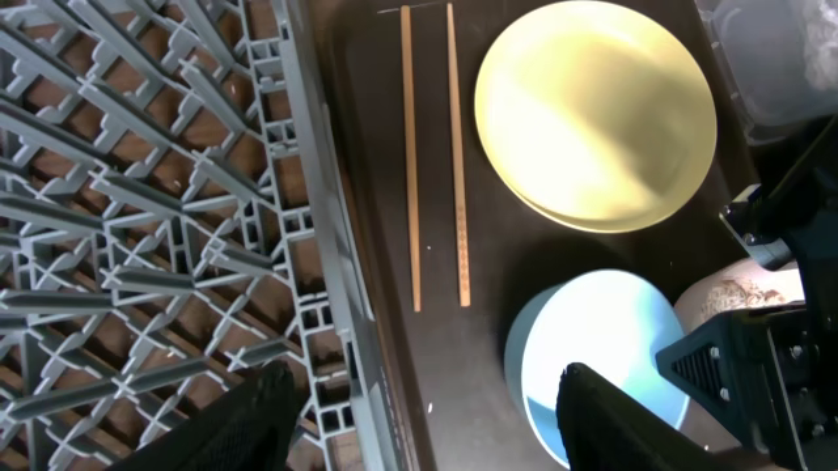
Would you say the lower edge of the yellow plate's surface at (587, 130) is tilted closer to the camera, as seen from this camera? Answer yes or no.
Yes

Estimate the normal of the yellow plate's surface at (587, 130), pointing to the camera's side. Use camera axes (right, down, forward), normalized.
(0.05, -0.15, -0.99)

